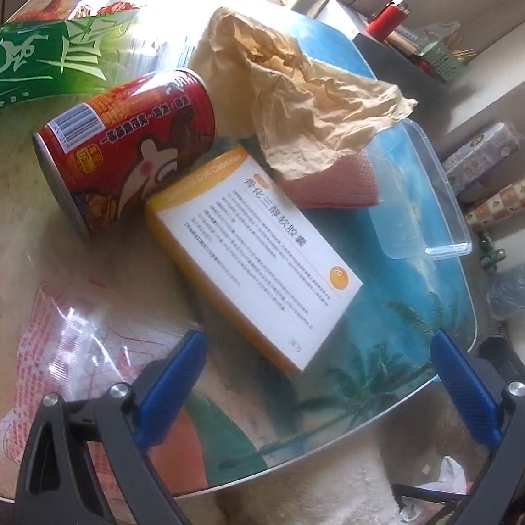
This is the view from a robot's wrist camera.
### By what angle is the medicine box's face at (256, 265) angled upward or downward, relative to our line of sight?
Upward by 18°.

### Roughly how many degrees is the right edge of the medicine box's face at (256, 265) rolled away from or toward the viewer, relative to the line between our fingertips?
Away from the viewer by 31°.

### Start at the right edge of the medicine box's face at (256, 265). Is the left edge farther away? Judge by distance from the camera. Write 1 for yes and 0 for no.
0

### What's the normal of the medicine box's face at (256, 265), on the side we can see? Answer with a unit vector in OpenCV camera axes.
[0.35, -0.30, -0.89]

